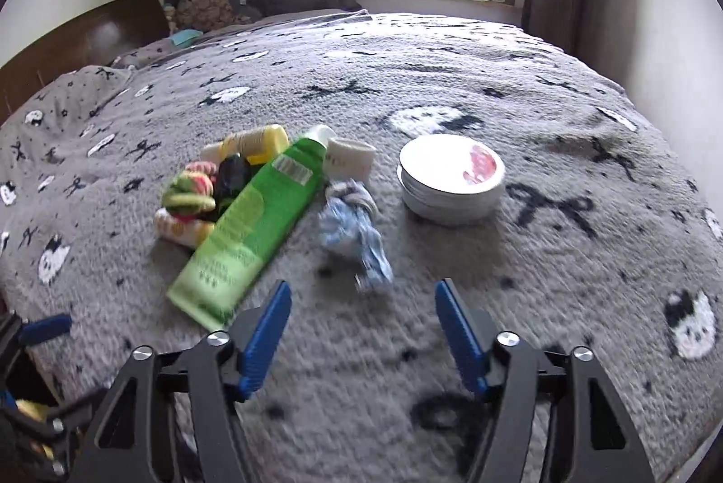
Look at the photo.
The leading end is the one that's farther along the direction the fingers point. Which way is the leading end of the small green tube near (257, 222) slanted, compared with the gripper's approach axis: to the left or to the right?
To the right.
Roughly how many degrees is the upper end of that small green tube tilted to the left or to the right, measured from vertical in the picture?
To the right by 37°.
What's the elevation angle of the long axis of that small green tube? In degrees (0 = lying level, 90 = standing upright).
3°.
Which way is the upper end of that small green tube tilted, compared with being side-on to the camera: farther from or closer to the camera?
Farther from the camera.
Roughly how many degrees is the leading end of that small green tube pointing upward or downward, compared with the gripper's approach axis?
Upward by 37°.
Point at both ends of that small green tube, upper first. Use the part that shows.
(333, 131) and (190, 317)
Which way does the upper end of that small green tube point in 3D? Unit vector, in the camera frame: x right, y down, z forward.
(0.40, -0.77, 0.49)
